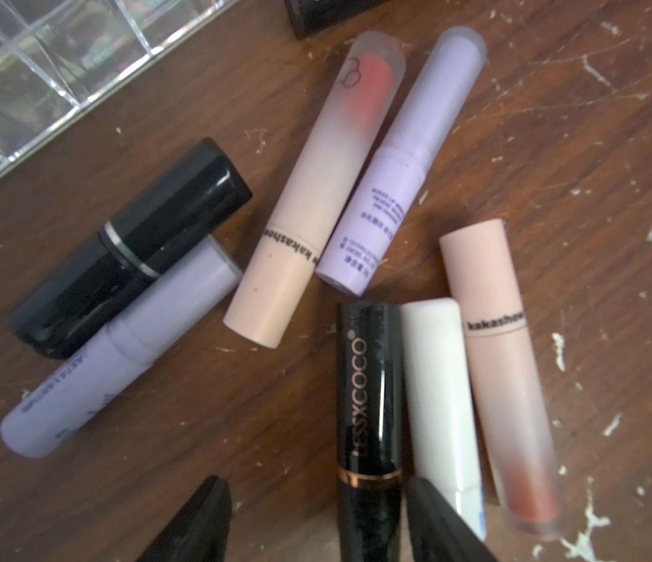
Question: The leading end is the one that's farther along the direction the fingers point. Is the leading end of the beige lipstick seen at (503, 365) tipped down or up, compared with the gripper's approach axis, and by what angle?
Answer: up by 66°

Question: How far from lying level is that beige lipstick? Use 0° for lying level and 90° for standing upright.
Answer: 3°

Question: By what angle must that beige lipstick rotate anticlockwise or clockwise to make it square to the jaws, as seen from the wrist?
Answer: turn it clockwise by 15°

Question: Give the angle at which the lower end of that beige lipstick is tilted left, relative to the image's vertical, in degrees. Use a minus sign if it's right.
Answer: -12

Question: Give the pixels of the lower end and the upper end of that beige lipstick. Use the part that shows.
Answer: (538, 538) and (473, 224)

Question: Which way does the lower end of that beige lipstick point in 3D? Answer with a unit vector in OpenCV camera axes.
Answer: (0.24, 0.97, -0.01)

